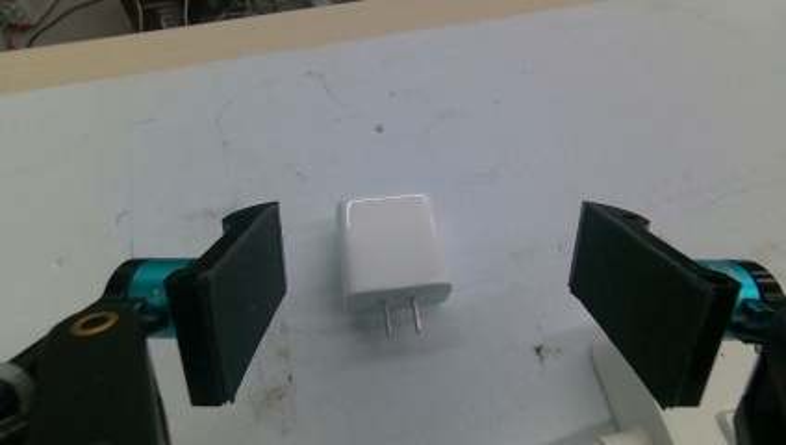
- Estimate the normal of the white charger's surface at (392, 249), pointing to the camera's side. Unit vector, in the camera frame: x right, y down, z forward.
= x=0.03, y=-0.53, z=-0.85
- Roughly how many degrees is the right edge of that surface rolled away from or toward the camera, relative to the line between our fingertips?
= Away from the camera by 1 degree.
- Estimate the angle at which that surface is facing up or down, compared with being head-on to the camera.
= Up by 28 degrees.
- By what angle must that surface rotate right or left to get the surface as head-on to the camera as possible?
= Turn it left by 2 degrees.
